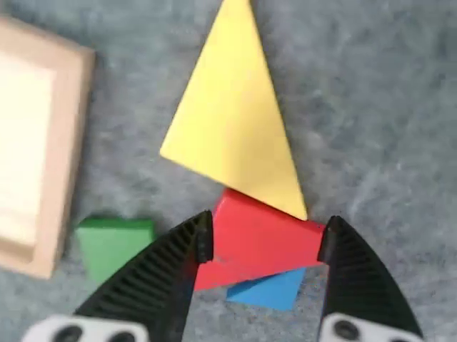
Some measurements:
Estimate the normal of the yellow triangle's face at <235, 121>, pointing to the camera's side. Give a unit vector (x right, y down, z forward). [-0.04, 0.50, -0.87]
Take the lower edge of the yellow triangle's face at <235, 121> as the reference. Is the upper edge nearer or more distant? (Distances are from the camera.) Nearer
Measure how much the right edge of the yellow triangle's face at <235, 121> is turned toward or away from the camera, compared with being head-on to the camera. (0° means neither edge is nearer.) 1 degree toward the camera
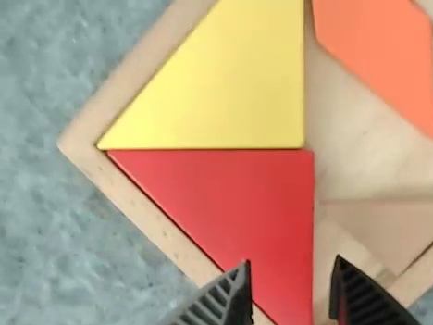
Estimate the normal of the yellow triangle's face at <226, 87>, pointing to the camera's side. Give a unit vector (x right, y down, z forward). [-0.23, 0.09, -0.97]
